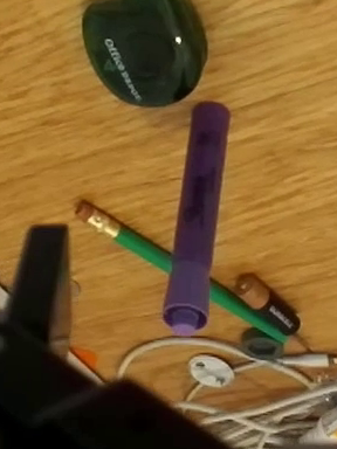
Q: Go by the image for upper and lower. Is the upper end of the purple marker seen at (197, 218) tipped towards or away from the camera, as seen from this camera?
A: away from the camera
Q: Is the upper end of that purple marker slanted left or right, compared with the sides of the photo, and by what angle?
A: right by 8°
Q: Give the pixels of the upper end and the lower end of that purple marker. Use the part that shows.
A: (213, 102) and (181, 335)
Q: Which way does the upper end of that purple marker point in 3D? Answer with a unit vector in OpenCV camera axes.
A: x=0.12, y=-0.71, z=0.70
